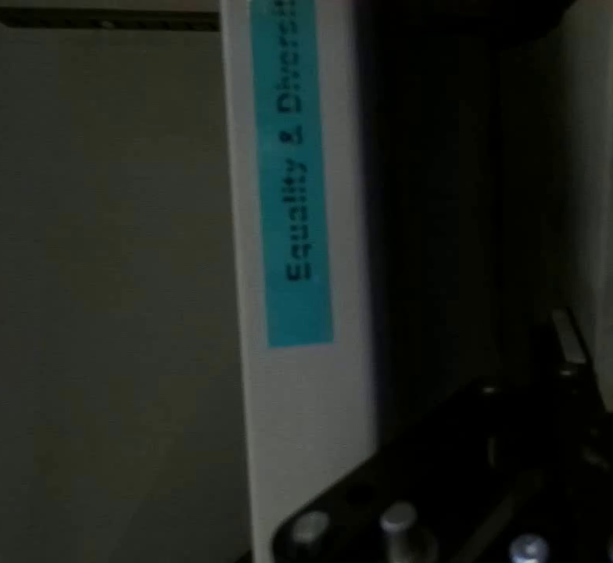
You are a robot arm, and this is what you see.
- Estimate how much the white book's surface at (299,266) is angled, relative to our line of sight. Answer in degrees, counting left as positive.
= 5
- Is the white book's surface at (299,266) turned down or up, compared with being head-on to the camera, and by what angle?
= 0°
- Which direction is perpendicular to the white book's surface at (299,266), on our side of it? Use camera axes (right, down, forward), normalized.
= (-0.08, 0.02, -1.00)
